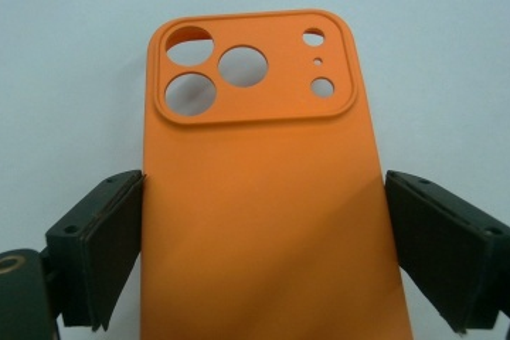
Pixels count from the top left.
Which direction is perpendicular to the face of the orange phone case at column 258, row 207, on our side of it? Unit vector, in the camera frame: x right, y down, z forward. x=0.07, y=-0.27, z=-0.96
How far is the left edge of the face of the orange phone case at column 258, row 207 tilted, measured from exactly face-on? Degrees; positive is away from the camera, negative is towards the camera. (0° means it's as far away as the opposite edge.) -5
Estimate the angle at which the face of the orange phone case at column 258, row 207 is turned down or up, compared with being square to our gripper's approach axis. up by 33 degrees
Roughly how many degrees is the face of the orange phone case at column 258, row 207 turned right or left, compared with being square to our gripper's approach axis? left by 1 degree
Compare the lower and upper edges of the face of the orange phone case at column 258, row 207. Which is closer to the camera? lower
